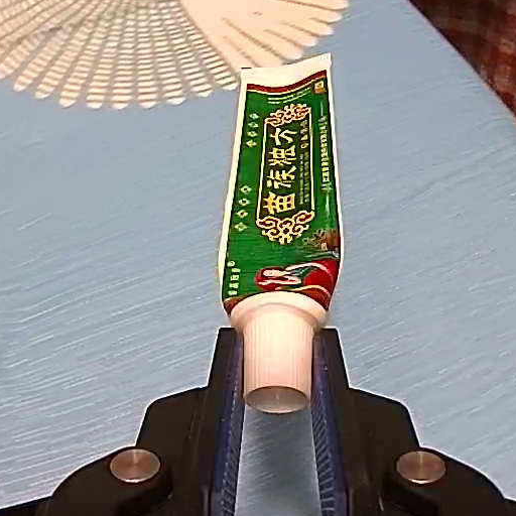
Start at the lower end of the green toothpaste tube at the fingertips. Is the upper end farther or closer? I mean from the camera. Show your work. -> Ends: upper column 285, row 53; lower column 270, row 412
Axis, lower to upper (right, down, forward): [0.05, -0.78, 0.62]
Result: Farther
